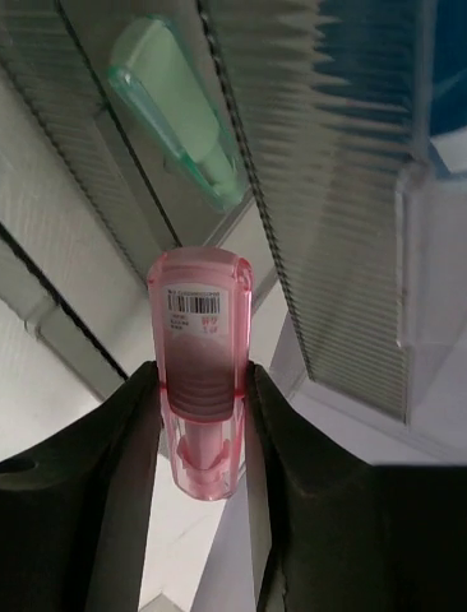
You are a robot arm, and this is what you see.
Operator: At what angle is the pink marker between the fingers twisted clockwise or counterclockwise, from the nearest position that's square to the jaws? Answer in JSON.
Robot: {"direction": "CCW", "degrees": 1}
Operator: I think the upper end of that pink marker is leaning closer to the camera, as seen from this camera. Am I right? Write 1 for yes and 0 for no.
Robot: 1
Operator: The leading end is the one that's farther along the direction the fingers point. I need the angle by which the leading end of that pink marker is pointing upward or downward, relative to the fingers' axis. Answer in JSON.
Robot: {"direction": "up", "degrees": 71}
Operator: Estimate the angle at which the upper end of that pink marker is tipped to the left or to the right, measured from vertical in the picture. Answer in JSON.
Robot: {"direction": "left", "degrees": 2}
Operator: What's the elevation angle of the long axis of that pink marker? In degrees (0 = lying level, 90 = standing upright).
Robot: 2°.
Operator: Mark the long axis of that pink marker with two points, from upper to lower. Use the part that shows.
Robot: (201,247) and (208,499)
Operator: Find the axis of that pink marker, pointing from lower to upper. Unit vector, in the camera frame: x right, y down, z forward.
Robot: (0.01, -0.86, -0.51)
